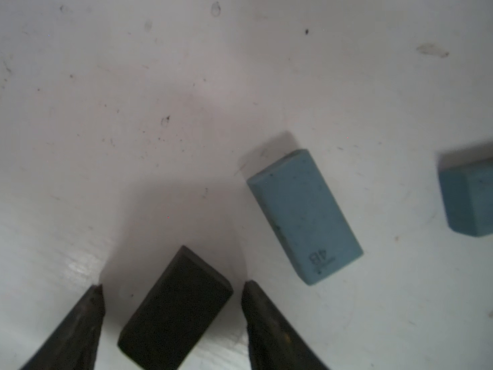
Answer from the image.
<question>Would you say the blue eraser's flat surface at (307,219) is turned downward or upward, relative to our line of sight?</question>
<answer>downward</answer>
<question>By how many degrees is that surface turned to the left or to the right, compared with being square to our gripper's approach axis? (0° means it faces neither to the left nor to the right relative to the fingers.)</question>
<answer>3° to the left</answer>
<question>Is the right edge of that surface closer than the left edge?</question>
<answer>no</answer>
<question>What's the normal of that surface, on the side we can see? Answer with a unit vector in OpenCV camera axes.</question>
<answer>x=0.26, y=0.14, z=-0.95</answer>
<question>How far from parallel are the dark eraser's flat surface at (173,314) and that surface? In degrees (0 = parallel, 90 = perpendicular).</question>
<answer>5°</answer>
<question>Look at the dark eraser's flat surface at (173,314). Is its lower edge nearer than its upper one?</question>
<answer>no</answer>
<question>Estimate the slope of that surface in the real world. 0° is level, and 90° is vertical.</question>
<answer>2°</answer>
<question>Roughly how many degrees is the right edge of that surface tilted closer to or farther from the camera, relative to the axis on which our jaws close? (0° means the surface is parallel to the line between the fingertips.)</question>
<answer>0°</answer>
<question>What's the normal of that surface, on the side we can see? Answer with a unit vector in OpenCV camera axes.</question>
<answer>x=0.32, y=0.07, z=-0.95</answer>
